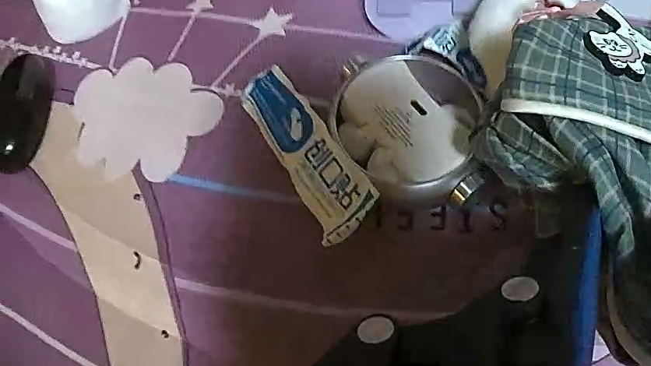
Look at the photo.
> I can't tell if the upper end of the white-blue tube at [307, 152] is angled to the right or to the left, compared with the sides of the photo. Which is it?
Left.
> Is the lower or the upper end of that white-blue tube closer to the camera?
Lower.
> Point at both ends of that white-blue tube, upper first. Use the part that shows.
[261, 73] and [360, 227]
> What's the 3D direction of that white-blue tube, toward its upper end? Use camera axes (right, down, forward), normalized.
(-0.51, -0.70, 0.50)
